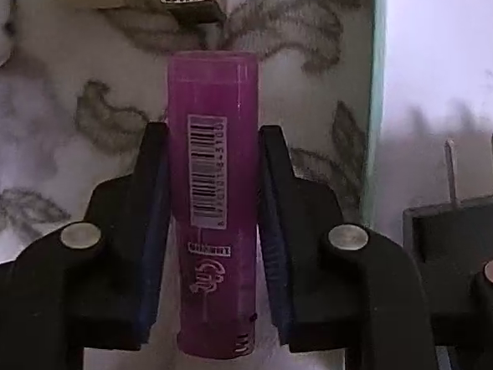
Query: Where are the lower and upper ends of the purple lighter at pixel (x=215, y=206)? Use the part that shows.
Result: (x=220, y=358) and (x=210, y=52)
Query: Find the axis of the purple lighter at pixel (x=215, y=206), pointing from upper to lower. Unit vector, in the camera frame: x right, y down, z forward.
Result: (0.02, 0.95, 0.33)
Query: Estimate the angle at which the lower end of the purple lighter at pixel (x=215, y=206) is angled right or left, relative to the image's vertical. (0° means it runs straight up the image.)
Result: 2° right.
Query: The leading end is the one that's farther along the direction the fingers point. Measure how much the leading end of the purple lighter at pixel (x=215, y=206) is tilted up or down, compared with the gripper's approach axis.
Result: 74° up.
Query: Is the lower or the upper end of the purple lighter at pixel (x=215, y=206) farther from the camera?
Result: Lower.
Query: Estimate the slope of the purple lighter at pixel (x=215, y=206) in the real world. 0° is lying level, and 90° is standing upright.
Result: 15°.
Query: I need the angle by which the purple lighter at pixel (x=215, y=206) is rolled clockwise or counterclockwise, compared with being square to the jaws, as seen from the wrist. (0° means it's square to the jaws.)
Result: 2° counterclockwise.
